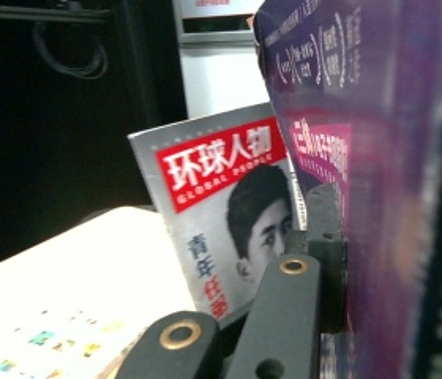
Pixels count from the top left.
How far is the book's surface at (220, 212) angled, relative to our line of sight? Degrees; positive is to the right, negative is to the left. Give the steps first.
Normal (right, down, forward): x=0.71, y=-0.01, z=-0.70
Result: 45

